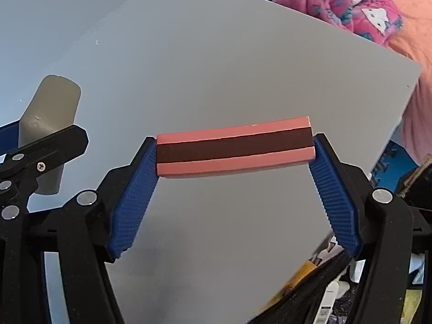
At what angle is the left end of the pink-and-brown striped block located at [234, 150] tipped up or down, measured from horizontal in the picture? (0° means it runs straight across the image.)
Down by 8°.
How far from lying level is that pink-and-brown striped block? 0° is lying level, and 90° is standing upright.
3°.
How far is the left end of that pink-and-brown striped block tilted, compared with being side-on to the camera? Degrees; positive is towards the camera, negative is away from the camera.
-6
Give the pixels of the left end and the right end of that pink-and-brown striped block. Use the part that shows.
[156, 158] and [313, 137]
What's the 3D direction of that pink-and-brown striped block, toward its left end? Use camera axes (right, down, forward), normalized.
x=-0.98, y=0.12, z=0.17
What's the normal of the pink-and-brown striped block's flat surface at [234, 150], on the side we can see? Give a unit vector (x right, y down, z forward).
x=-0.19, y=-0.17, z=-0.97
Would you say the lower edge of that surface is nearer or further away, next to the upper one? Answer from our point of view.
Nearer.
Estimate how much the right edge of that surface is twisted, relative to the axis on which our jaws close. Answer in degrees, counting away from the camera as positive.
-7
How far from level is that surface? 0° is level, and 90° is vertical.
13°.
